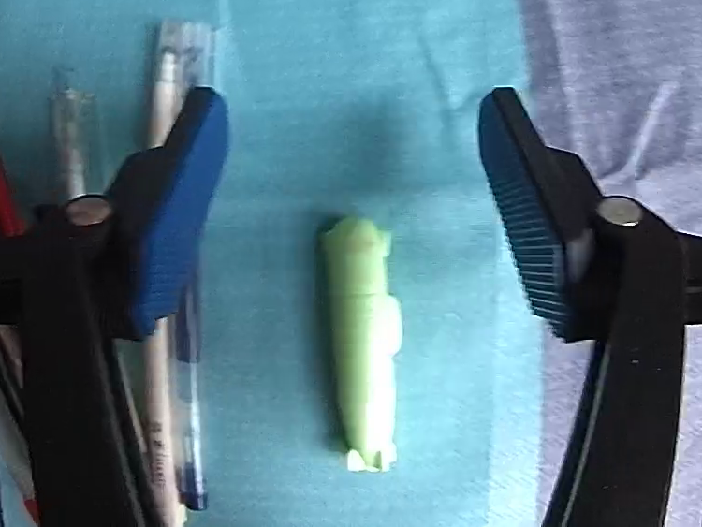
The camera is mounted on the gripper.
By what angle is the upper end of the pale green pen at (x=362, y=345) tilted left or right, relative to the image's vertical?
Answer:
4° left
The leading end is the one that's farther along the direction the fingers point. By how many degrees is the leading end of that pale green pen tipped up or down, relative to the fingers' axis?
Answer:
45° up
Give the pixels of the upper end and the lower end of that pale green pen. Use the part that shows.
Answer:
(x=353, y=215) and (x=371, y=473)
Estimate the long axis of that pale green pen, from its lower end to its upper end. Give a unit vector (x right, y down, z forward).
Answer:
x=-0.06, y=-1.00, z=-0.01
